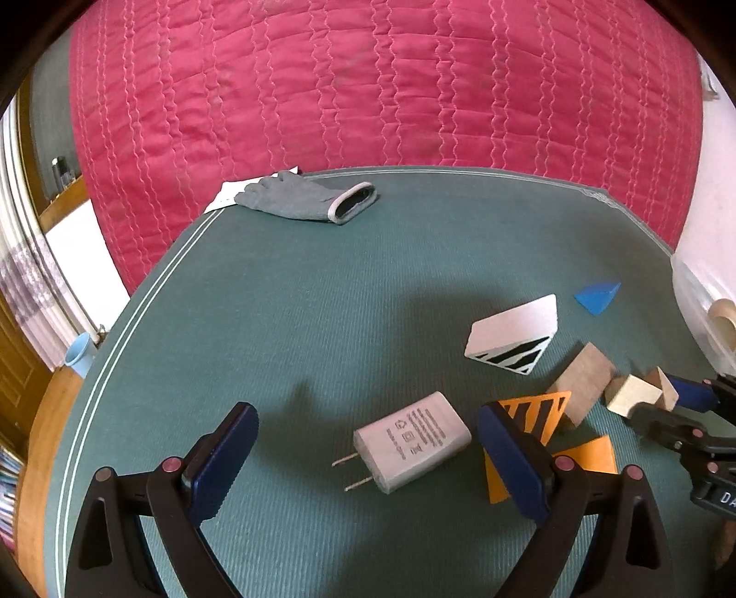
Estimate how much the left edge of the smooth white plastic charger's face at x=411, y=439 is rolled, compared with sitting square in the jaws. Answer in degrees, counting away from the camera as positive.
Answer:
2
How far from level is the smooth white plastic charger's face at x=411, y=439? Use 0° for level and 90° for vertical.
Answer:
3°
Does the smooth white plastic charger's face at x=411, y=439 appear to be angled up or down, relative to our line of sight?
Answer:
up
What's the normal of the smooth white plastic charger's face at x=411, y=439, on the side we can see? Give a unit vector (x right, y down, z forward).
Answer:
[-0.02, -0.73, -0.68]
